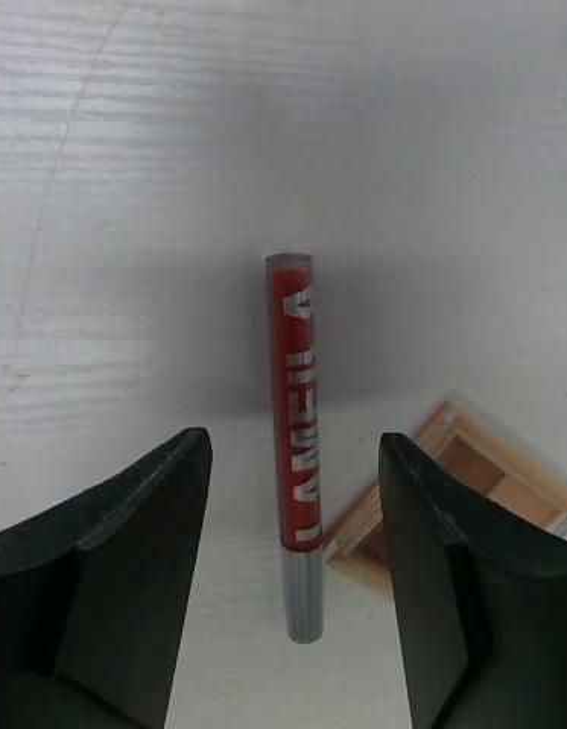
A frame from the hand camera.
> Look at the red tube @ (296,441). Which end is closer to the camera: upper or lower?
upper
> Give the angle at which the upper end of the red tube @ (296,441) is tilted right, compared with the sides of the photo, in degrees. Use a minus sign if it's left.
-2
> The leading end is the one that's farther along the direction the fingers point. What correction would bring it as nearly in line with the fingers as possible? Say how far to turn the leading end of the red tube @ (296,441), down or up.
turn it down by 61 degrees
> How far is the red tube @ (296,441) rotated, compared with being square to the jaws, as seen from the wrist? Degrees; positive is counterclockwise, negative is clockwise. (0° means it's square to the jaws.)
2
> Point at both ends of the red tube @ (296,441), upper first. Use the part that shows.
(289,254) and (304,641)
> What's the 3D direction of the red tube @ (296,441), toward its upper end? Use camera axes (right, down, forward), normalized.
x=-0.04, y=-0.93, z=-0.36
